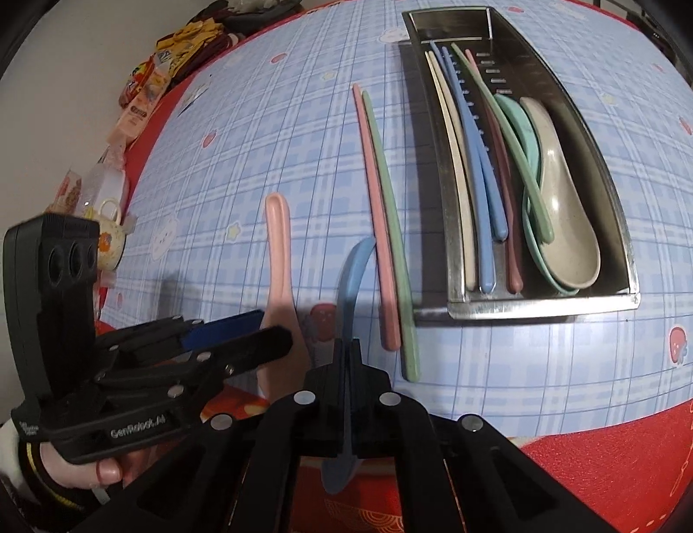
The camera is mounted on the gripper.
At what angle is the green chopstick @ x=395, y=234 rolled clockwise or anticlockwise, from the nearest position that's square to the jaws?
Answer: 6 deg anticlockwise
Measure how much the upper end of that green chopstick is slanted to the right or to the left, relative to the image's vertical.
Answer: 10 deg left
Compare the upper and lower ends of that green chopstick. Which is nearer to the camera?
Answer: lower
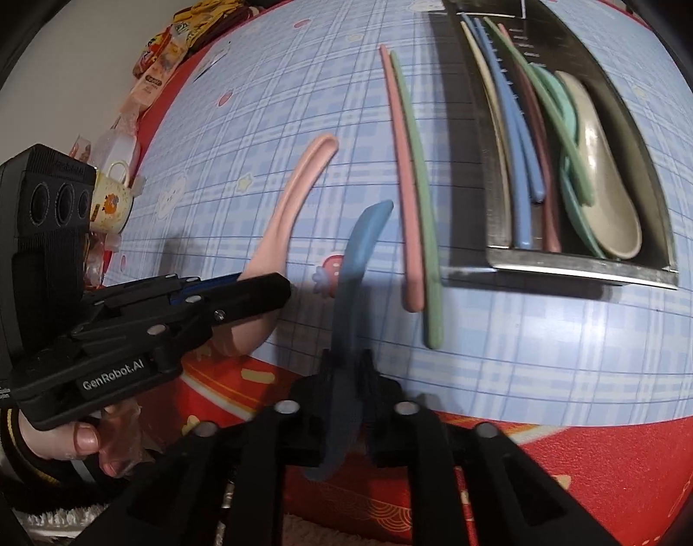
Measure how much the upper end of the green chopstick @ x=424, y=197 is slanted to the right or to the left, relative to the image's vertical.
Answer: 8 deg left
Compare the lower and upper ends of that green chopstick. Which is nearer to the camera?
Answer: lower
